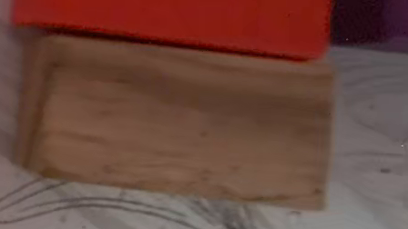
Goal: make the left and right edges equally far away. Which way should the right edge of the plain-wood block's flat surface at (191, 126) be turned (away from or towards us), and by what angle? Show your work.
Normal (right, down, forward): [0.56, 0.06, -0.82]
Result: Turn it towards us by 34 deg
